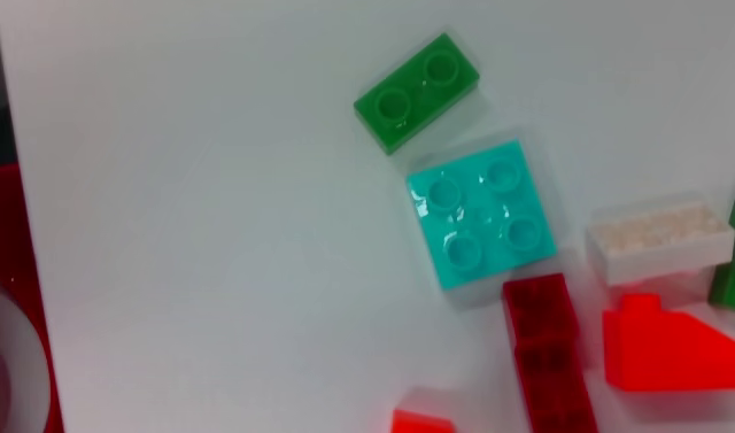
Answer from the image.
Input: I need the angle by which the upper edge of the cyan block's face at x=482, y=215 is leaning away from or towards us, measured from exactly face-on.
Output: Away by 3 degrees.
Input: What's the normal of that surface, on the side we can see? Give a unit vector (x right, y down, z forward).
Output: x=-0.03, y=-0.05, z=-1.00
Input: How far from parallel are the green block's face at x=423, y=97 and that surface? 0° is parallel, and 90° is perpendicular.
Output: 4 degrees.
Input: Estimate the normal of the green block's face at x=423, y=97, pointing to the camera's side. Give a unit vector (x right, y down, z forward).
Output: x=0.02, y=-0.01, z=-1.00
